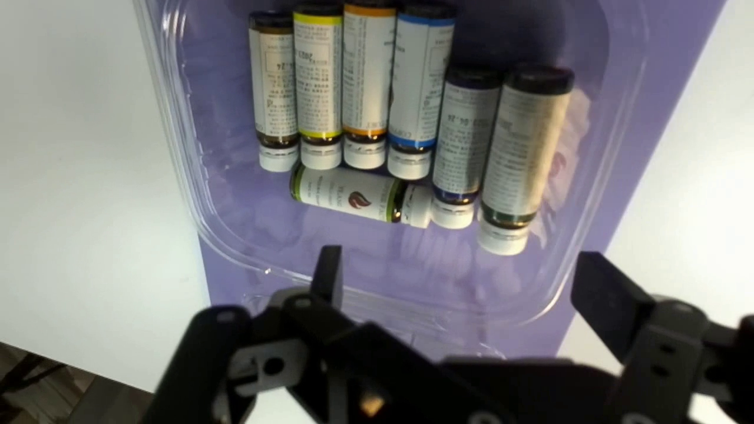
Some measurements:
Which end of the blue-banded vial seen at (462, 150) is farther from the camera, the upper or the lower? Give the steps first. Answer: Ends: upper (474, 67); lower (451, 228)
Axis, lower to upper (right, down, forward): x=0.02, y=-0.85, z=-0.53
Result: Lower.
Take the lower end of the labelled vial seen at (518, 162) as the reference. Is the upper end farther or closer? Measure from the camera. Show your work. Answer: Ends: upper (543, 64); lower (495, 253)
Axis, lower to upper (right, down, forward): x=0.04, y=-0.83, z=-0.55
Result: Closer.
